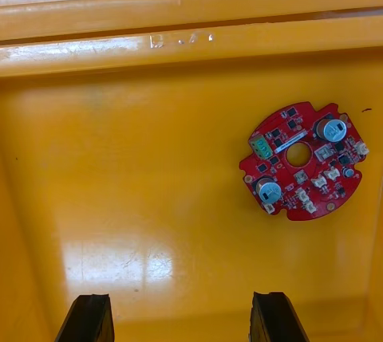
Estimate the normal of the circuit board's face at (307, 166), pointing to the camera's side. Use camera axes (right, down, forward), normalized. [-0.02, 0.22, -0.98]
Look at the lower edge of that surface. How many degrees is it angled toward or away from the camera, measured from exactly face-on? 12 degrees away from the camera
